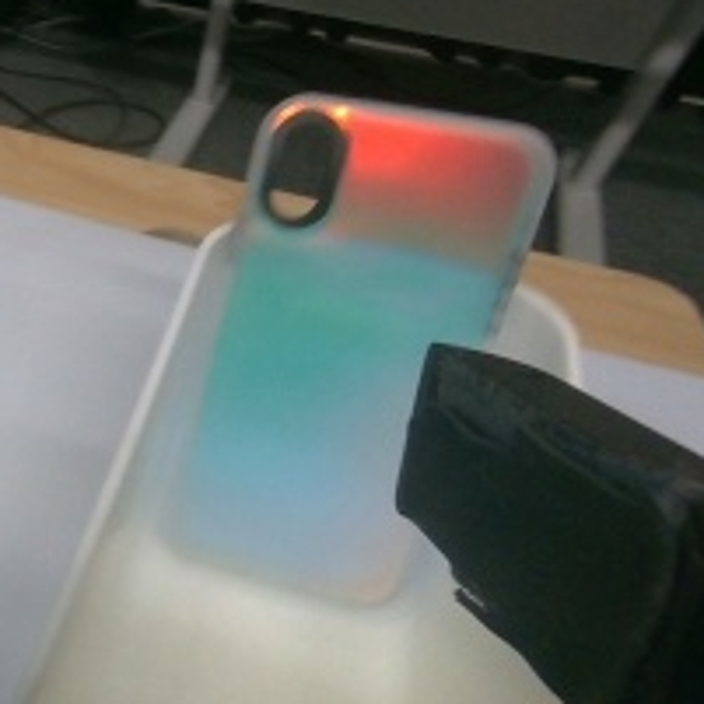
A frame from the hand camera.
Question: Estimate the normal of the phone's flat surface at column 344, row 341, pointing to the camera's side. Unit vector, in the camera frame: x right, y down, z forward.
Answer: (0.15, 0.32, -0.93)

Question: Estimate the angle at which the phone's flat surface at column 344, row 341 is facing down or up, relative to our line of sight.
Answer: 18 degrees down

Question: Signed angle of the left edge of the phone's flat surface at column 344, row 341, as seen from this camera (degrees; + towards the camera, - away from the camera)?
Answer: 9

